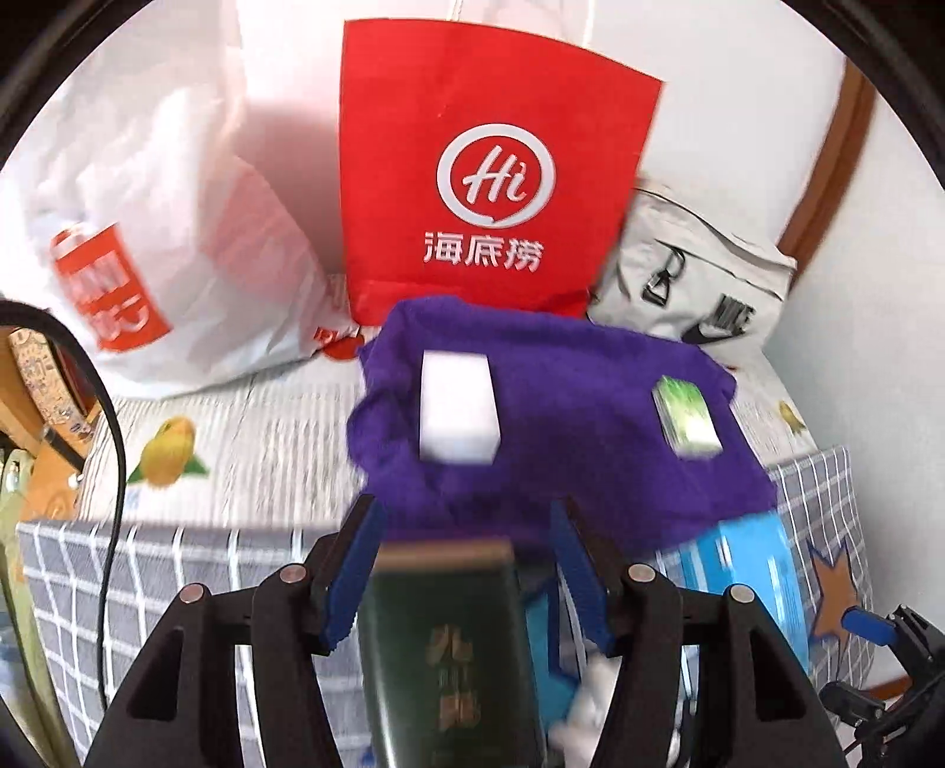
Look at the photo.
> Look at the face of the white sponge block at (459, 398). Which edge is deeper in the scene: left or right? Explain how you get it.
Normal (right, down, forward): x=0.17, y=-0.69, z=-0.71
Result: Right.
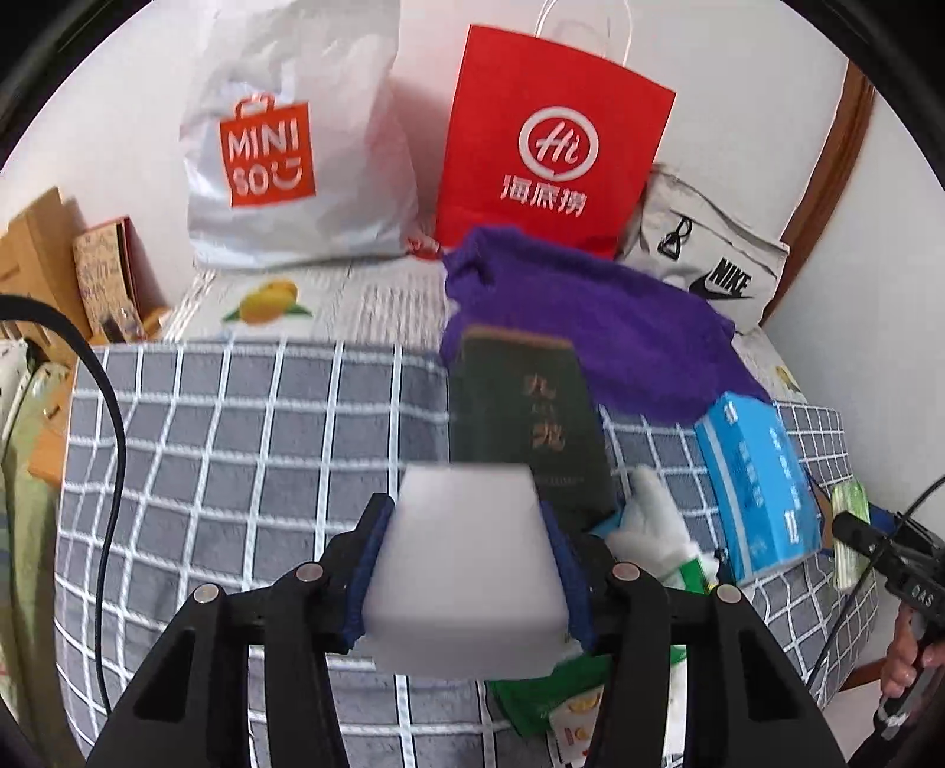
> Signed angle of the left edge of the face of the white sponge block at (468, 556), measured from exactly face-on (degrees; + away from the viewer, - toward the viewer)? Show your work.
Normal (right, down, forward): x=0.04, y=-0.95, z=-0.30
Result: -3
